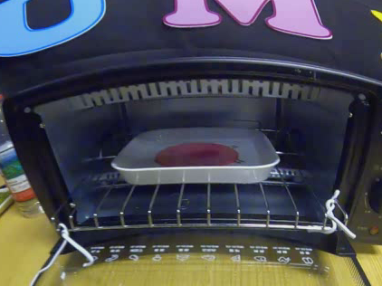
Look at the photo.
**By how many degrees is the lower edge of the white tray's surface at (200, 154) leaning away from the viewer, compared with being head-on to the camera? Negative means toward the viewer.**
-67

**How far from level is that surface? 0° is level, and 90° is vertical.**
1 degree

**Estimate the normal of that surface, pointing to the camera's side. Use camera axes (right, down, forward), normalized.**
x=-0.07, y=-0.93, z=-0.35

